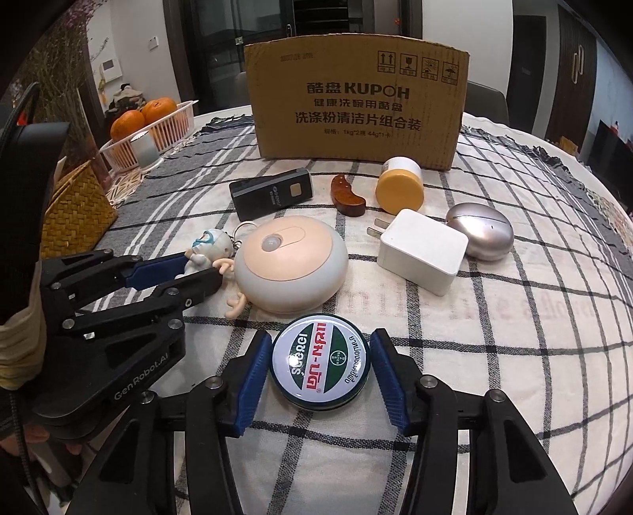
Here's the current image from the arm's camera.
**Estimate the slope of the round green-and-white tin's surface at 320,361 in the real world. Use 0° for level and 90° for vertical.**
1 degree.

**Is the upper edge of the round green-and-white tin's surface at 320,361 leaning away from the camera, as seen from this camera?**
Yes.

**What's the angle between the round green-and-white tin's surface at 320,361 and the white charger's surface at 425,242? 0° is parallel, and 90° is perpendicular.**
0 degrees.

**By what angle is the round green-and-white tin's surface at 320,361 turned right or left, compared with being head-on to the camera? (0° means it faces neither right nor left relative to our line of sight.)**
4 degrees left.

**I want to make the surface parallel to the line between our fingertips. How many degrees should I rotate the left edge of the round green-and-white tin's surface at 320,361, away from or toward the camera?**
Turn it 4 degrees toward the camera.

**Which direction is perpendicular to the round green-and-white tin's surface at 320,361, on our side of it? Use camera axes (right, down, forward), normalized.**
x=-0.08, y=-0.67, z=-0.74

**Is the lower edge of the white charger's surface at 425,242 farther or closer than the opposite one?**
Closer.

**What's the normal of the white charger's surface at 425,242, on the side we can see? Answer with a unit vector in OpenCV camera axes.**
x=-0.08, y=-0.66, z=-0.74

